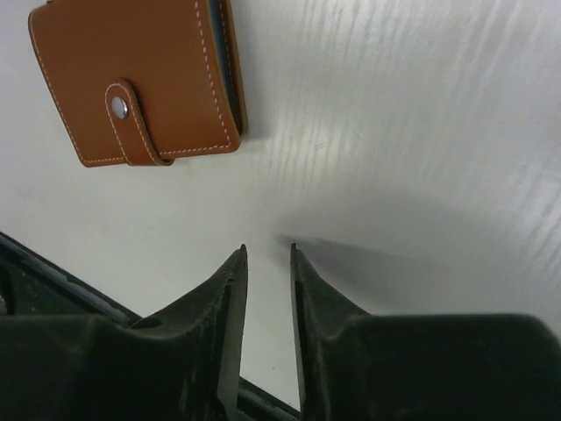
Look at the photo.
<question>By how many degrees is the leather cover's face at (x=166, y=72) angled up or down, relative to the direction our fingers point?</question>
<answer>26° up</answer>
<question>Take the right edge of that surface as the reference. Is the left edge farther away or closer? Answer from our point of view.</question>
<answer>farther away</answer>
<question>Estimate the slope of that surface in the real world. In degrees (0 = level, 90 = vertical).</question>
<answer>2°</answer>
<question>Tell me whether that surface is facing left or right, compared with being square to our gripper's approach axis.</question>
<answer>left</answer>
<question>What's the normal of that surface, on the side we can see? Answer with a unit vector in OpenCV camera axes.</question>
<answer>x=-0.42, y=0.37, z=-0.83</answer>
